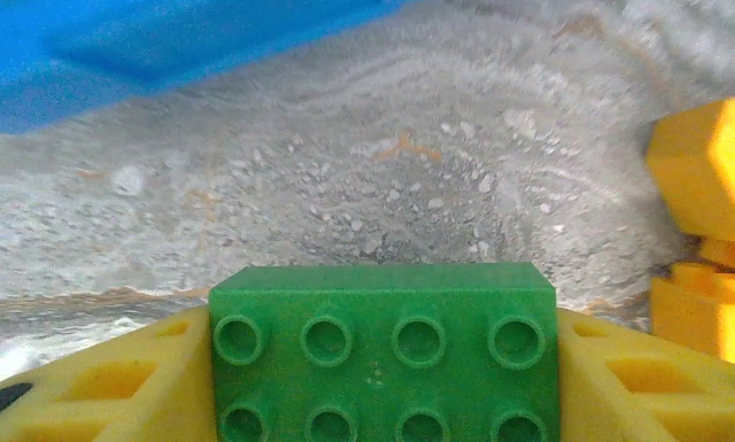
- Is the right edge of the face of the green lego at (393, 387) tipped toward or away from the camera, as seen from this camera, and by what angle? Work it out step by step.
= Normal (right, down, forward): [-0.12, 0.08, -0.99]
Result: Toward by 4°.
